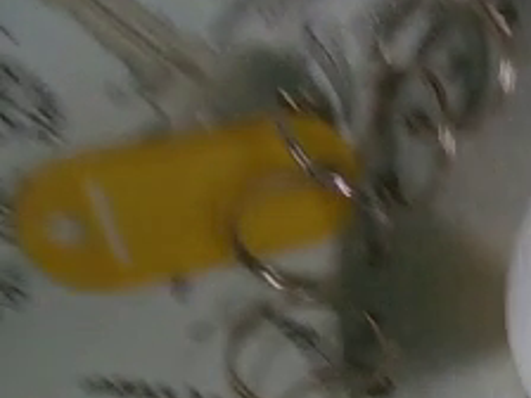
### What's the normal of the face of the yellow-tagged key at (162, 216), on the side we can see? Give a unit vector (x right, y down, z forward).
[-0.20, 0.19, -0.96]

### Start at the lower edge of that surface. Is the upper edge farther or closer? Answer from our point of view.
closer

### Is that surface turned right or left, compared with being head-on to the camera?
left

